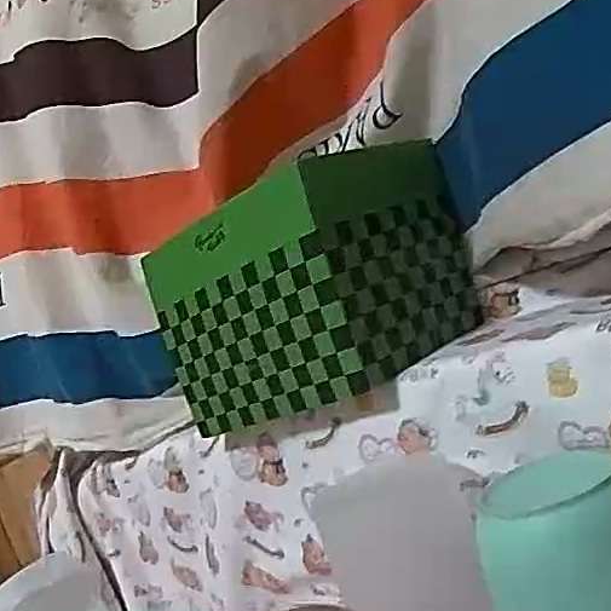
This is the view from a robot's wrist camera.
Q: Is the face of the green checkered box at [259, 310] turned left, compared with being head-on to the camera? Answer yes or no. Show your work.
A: Normal (right, down, forward): [-0.66, 0.27, -0.70]
Result: yes
